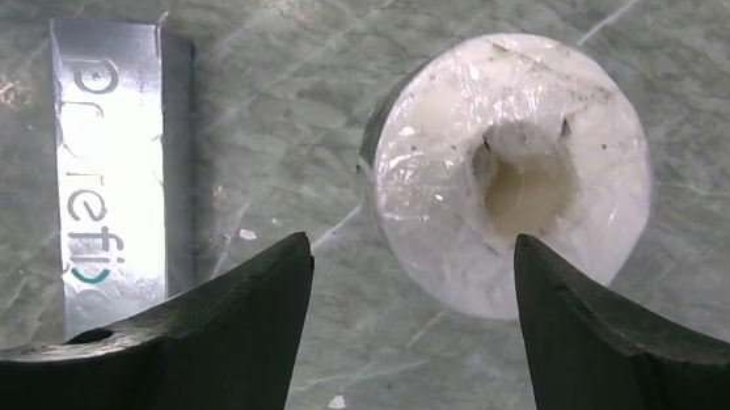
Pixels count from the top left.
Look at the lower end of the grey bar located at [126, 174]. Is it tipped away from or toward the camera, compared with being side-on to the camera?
away from the camera
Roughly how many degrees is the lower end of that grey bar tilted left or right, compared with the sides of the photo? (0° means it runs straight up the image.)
2 degrees right
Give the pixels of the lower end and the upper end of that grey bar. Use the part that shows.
[131, 329] and [122, 18]
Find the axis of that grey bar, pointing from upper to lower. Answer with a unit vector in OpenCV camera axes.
(-0.03, 0.98, 0.19)
